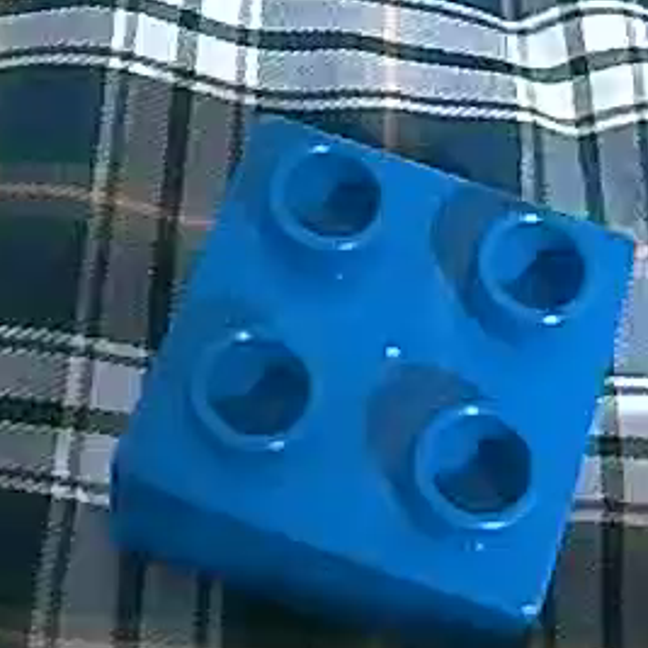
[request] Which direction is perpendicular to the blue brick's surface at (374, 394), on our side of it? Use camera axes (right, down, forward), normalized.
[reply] [0.14, -0.30, -0.94]
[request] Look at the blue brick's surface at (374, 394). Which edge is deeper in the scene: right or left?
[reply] the right edge
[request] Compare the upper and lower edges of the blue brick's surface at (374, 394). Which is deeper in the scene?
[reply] the upper edge
